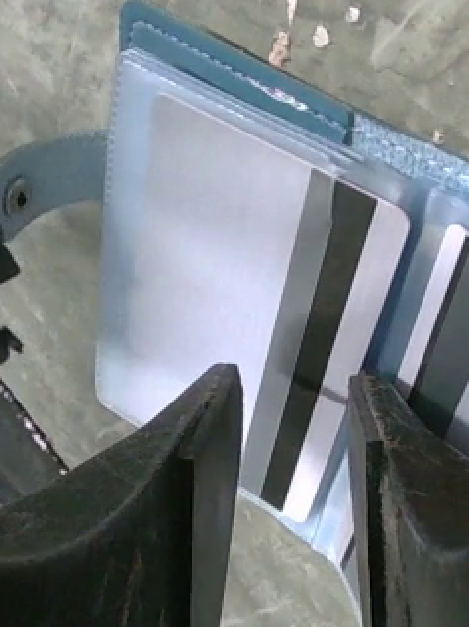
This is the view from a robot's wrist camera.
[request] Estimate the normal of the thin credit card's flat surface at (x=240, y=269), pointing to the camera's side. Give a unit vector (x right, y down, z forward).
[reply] (-0.69, 0.33, -0.65)
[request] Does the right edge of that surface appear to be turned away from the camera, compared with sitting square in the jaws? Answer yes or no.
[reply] No.
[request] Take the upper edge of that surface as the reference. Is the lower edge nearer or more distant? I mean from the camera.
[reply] More distant.
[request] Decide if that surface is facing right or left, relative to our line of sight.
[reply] Left.
